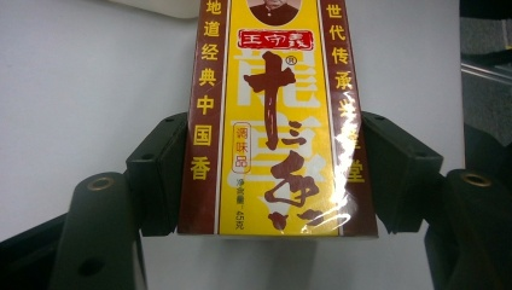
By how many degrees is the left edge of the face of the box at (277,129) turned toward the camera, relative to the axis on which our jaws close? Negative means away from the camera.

2

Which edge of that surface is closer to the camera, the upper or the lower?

the lower edge

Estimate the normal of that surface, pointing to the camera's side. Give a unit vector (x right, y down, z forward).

(0.03, -0.34, -0.94)

